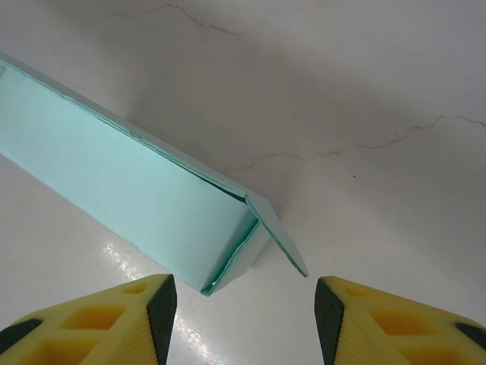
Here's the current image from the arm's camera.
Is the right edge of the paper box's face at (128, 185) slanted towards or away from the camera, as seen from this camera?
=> towards
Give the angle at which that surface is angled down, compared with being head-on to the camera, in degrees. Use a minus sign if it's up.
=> -7
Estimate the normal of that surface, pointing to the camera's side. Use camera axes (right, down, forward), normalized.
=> x=-0.20, y=-0.10, z=-0.97
